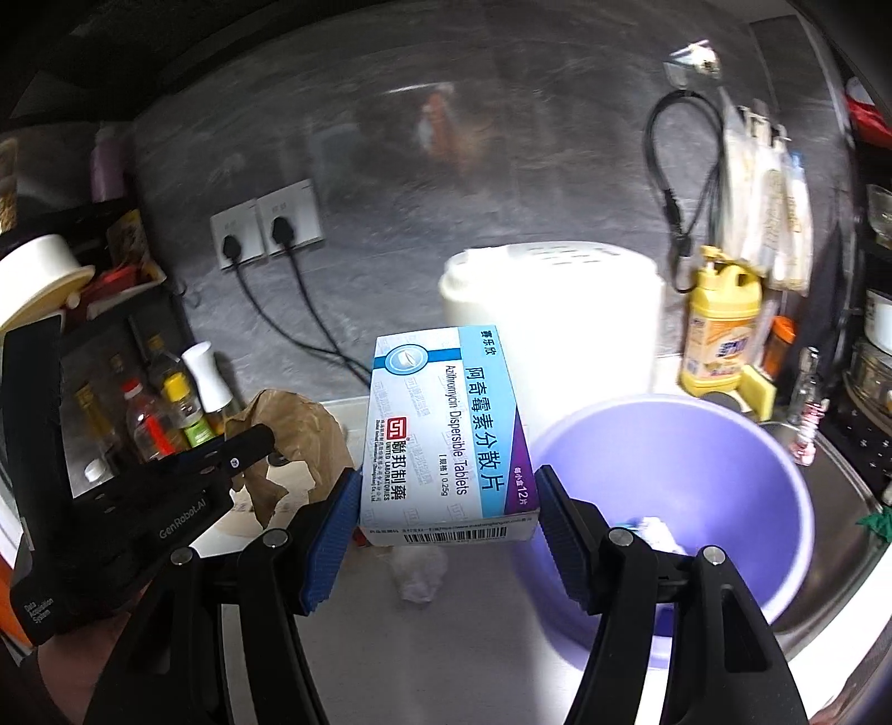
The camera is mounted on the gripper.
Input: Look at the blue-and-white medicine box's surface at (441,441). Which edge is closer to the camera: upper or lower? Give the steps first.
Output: Normal (right, down, forward): x=-0.11, y=-0.72, z=-0.68
Result: lower
